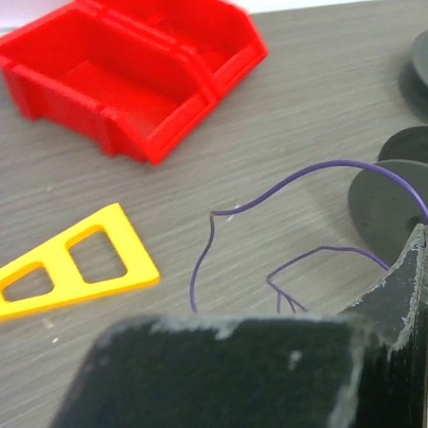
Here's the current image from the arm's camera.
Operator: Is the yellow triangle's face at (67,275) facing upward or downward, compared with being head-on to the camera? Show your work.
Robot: Normal (right, down, forward): [0.00, -0.50, -0.86]
Result: Upward
